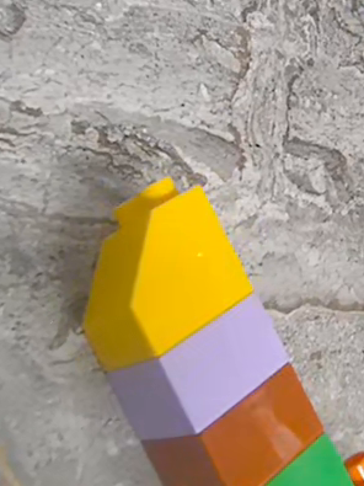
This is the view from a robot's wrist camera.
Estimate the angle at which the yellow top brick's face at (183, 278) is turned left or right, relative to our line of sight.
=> right by 23°
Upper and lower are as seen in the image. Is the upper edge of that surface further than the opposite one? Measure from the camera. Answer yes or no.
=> yes
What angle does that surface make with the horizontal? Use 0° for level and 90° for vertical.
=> 4°
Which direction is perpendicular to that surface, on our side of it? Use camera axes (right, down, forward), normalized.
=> [0.38, -0.23, -0.89]
